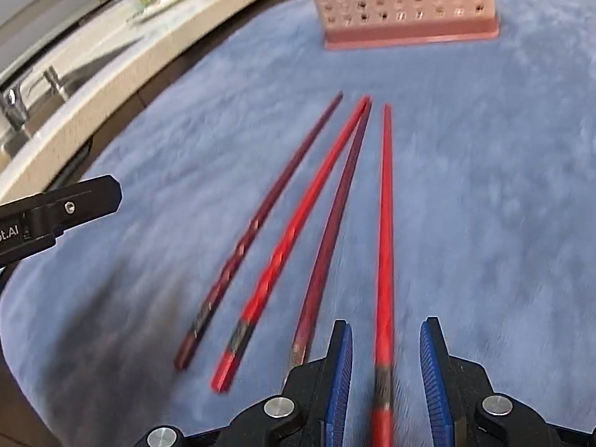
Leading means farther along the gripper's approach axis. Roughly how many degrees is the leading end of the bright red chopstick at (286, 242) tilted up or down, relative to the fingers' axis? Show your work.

Ends: upper (366, 97); lower (217, 392)
Axis, lower to upper (right, down, forward): (0.40, -0.76, 0.51)
Fingers: (0.21, -0.22, 0.95)
Result: 40° up

